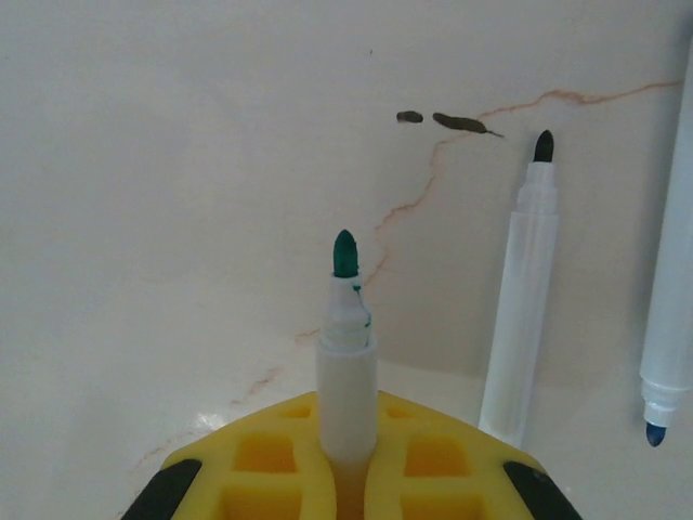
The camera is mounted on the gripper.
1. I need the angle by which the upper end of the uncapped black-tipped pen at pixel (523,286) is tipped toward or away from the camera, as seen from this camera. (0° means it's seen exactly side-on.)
15° toward the camera
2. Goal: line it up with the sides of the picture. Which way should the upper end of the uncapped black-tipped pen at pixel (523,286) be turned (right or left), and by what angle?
turn it 9° left
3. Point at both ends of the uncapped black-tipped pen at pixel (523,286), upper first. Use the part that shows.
(547,130) and (499,441)
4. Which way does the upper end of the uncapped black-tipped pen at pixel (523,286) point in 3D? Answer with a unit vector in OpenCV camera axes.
x=0.06, y=-0.97, z=-0.22
